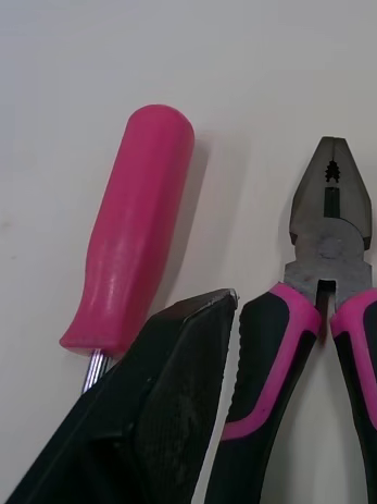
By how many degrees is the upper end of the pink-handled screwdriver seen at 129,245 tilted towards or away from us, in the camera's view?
away by 20°

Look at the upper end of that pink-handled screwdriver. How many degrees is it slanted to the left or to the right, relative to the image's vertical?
right by 17°

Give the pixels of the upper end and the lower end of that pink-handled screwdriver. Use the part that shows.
171,107 and 86,392

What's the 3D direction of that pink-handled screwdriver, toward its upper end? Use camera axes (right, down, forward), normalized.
x=0.21, y=-0.92, z=0.33

